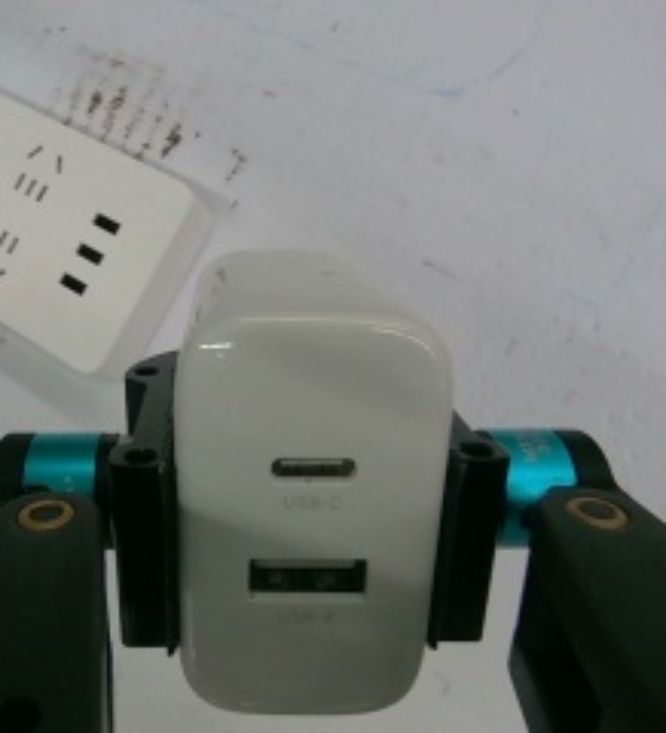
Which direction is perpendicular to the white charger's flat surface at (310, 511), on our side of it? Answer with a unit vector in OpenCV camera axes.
[0.16, 0.29, -0.94]

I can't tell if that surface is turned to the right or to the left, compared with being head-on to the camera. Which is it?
Right

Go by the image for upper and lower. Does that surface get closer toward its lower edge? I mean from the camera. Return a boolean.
False

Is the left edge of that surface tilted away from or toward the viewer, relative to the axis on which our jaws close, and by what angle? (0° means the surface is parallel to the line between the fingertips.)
1° away

